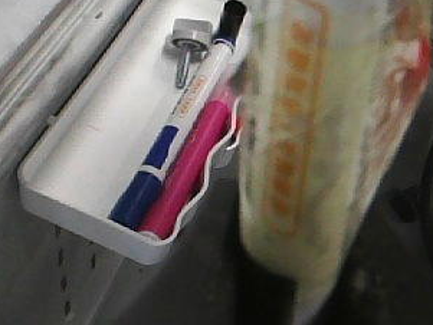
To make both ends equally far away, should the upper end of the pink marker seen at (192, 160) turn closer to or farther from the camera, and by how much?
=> Turn it closer to the camera by 34°
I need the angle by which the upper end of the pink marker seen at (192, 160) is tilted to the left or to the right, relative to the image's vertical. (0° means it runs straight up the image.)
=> Right by 28°
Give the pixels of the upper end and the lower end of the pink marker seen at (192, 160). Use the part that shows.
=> (230, 87) and (151, 237)
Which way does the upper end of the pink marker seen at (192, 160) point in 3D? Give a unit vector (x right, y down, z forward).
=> x=0.37, y=-0.75, z=0.56
